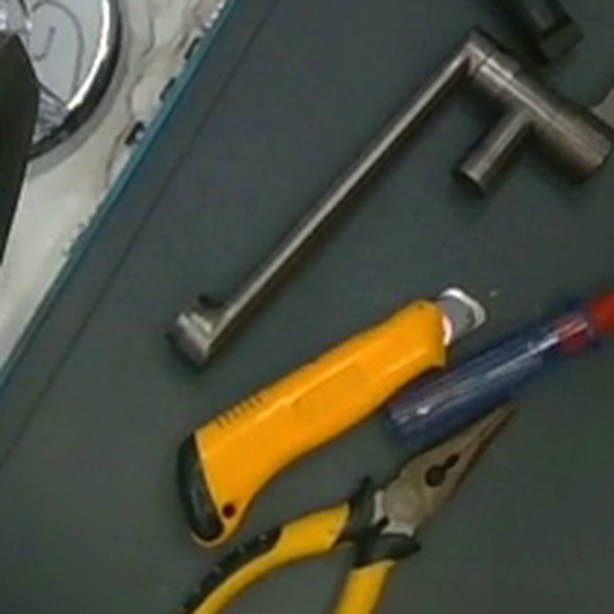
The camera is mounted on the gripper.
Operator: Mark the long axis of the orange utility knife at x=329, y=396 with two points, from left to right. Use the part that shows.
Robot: x=172, y=498 and x=476, y=300
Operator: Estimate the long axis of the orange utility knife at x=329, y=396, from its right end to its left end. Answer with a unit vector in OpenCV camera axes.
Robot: x=-0.85, y=0.49, z=-0.18
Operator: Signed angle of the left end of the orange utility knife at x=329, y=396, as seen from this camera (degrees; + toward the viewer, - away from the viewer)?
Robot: 9
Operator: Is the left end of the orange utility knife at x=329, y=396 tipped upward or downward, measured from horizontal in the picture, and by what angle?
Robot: 33 degrees down
